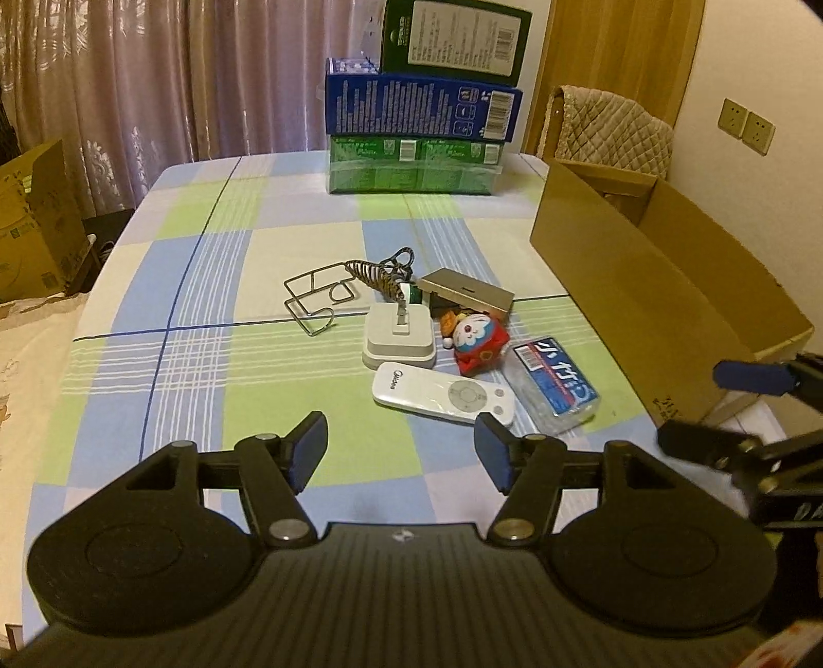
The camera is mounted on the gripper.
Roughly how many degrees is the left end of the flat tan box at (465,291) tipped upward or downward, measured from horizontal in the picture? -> 20 deg up
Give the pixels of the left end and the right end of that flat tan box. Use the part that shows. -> (418,274) and (511,308)
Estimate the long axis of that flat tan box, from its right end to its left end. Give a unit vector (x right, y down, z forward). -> (-0.91, -0.36, 0.20)
